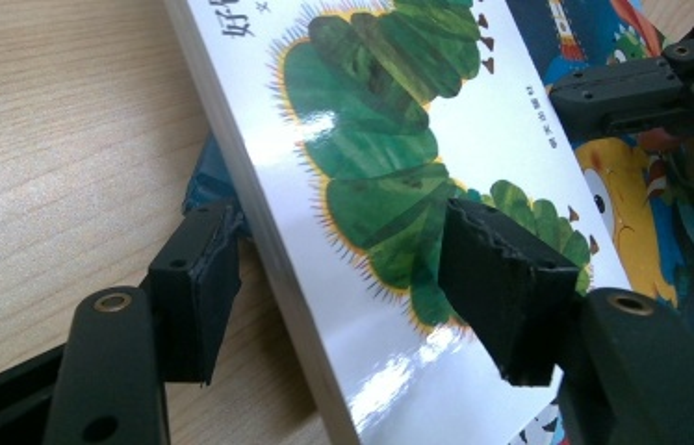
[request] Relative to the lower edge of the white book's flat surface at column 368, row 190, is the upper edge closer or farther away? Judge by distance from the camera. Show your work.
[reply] Normal (right, down, forward): x=0.53, y=-0.21, z=-0.82
Result: farther away
